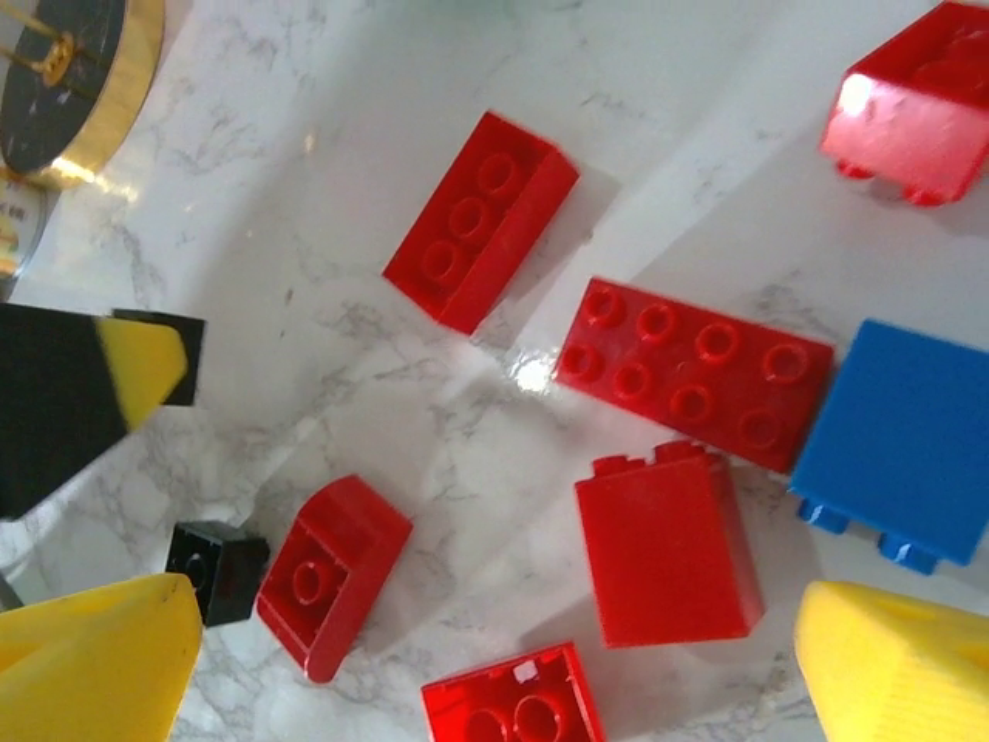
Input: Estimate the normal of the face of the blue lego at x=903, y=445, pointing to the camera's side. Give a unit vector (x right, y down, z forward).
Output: (-0.51, -0.18, -0.84)
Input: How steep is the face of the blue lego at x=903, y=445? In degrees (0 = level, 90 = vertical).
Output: 1 deg
